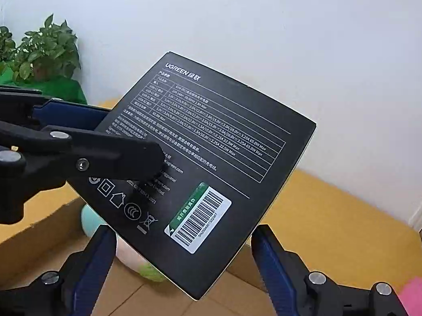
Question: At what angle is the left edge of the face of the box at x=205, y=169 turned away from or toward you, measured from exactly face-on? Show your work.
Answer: Normal (right, down, forward): [-0.10, -0.38, -0.92]
Result: away from me by 7 deg

